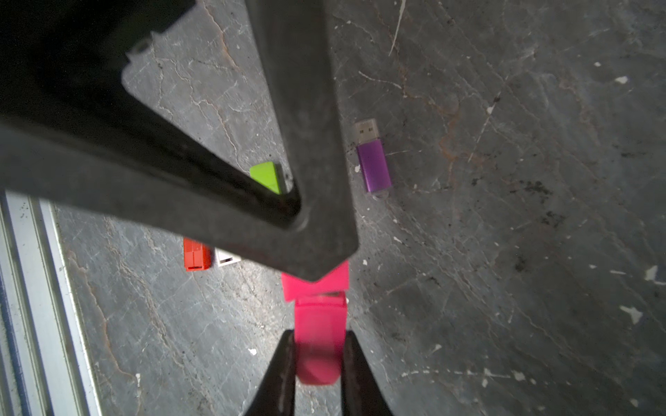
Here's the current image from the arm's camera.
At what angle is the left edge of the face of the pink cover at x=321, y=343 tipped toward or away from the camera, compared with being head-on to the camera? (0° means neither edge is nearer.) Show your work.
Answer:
Normal (right, down, forward): (0.05, 0.28, -0.96)
Result: 0 degrees.
